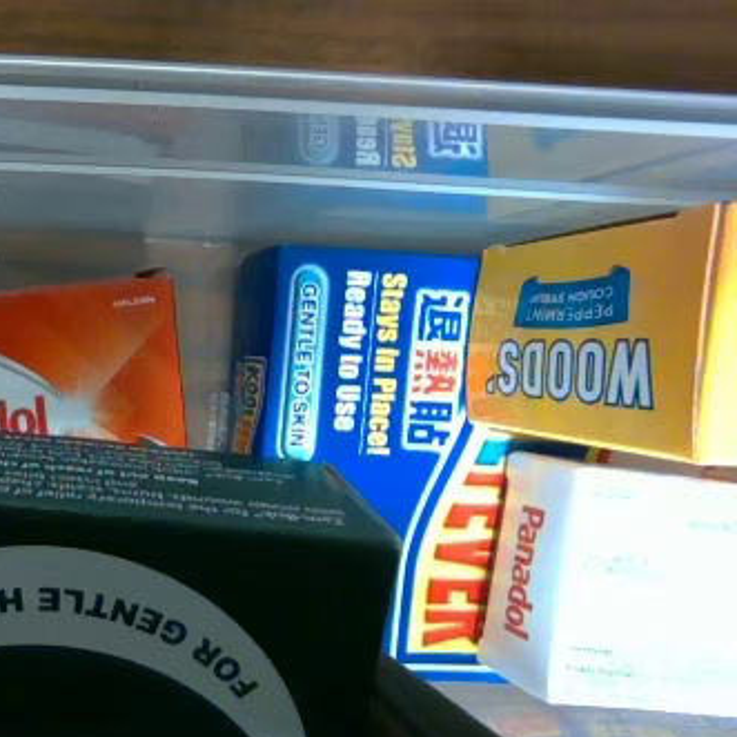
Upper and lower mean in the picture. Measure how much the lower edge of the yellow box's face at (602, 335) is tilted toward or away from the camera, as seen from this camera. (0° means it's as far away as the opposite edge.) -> 6° toward
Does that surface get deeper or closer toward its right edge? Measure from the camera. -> closer
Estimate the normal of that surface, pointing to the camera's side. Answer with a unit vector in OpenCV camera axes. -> (-0.87, -0.06, -0.50)
